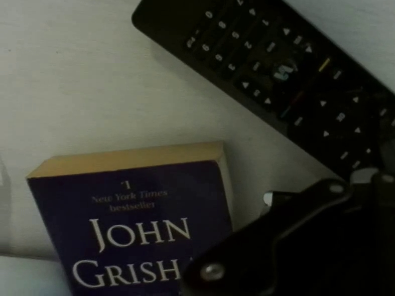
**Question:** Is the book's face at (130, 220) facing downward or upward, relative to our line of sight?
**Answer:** down

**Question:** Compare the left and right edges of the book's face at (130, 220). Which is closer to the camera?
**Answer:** right

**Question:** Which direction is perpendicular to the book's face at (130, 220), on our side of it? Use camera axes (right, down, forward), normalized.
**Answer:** [-0.26, 0.39, -0.88]

